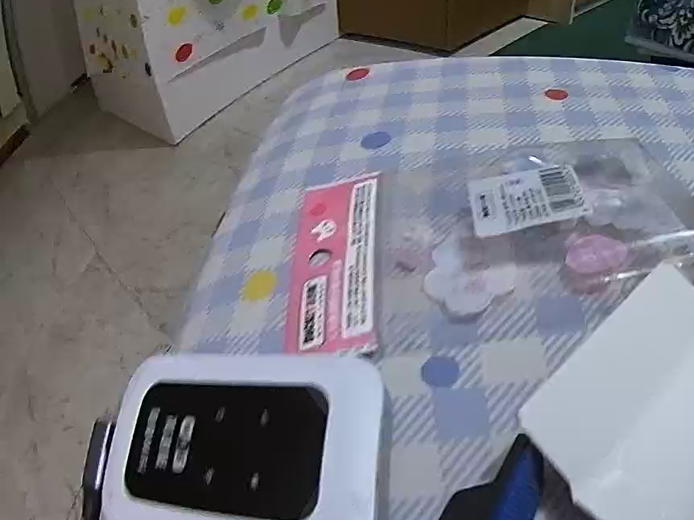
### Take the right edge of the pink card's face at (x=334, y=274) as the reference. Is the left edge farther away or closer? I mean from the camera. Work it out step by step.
Normal (right, down, forward): [-0.27, -0.70, -0.66]
Result: Farther away.

